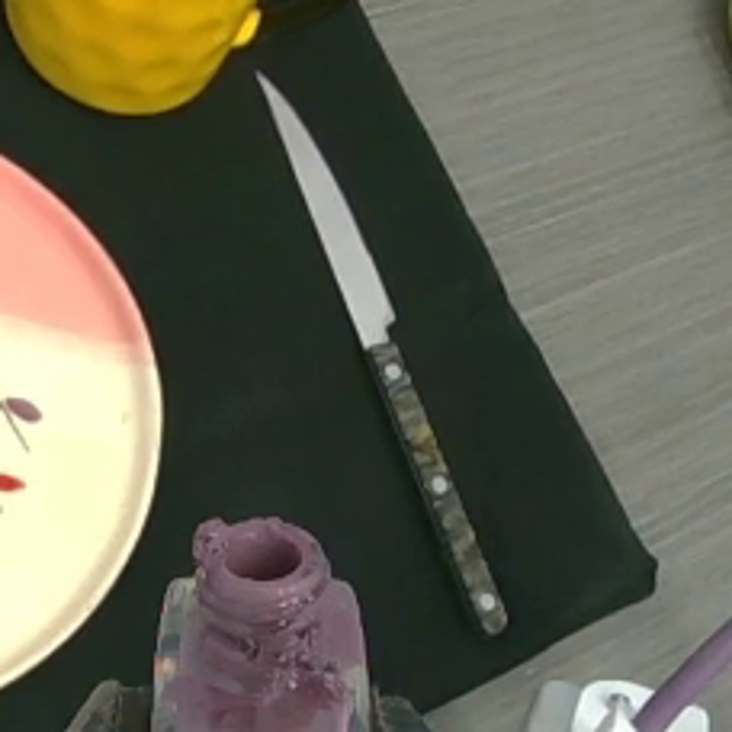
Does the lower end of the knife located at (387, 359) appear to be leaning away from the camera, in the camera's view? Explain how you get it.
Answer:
Ends: lower (493, 634); upper (274, 71)
Axis, upper to lower (right, down, forward): x=0.34, y=0.88, z=-0.33
Result: no
